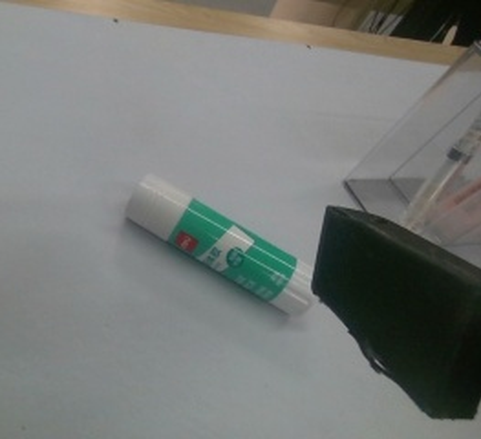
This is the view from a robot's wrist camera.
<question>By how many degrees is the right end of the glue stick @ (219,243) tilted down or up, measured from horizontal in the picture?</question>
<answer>32° down</answer>
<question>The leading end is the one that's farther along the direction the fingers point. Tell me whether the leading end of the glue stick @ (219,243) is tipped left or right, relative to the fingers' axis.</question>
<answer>left</answer>
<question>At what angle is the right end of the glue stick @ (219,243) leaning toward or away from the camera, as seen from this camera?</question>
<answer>5° away from the camera</answer>
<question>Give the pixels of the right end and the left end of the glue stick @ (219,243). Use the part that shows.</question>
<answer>(314,302) and (134,191)</answer>
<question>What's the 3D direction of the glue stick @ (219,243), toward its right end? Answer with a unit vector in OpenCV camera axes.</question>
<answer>[0.84, 0.53, 0.09]</answer>
